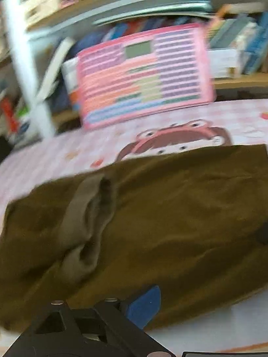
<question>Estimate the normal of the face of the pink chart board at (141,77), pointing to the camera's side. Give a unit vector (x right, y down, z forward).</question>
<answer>(-0.21, 0.17, -0.96)</answer>
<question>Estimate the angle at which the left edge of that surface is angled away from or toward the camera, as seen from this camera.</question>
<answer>away by 11 degrees</answer>
